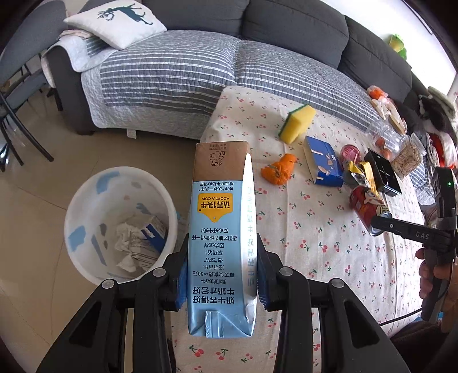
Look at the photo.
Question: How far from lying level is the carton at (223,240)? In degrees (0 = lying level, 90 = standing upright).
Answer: 5 degrees.

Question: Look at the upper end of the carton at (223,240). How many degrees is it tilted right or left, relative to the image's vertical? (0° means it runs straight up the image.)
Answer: 2 degrees right.

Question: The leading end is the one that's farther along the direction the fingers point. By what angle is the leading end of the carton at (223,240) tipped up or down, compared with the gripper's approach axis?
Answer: 52 degrees up.

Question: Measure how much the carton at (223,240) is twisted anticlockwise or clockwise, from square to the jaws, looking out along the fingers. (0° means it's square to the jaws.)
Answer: 2 degrees clockwise.

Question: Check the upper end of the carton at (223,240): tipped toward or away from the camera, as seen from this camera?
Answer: Away from the camera.

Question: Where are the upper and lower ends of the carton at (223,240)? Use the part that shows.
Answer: (226,140) and (220,338)

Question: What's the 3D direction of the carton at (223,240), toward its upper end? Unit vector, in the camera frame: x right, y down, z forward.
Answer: [0.02, -0.91, 0.42]

